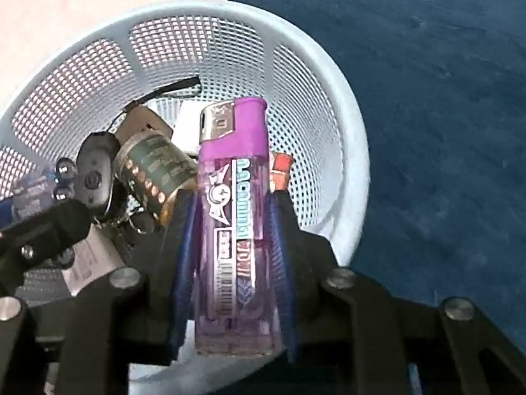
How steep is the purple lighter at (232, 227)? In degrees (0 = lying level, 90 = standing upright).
8°
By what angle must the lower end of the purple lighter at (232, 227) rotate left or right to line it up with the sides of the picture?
0°
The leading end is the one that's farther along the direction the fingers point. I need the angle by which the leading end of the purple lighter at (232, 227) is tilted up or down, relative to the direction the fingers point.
48° up
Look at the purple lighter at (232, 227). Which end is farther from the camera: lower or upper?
The upper end
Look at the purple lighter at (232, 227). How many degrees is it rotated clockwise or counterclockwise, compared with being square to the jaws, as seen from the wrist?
0°
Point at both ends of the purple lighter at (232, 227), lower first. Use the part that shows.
(233, 356) and (231, 98)
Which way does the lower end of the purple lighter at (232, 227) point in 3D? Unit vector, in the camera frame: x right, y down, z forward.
(0.03, 0.97, -0.26)
